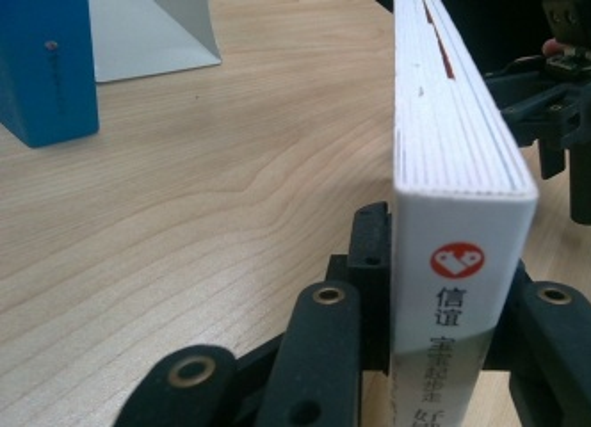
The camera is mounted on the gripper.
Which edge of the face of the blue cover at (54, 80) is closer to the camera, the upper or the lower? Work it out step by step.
Normal (right, down, forward): (0.68, 0.67, -0.31)
Result: Upper
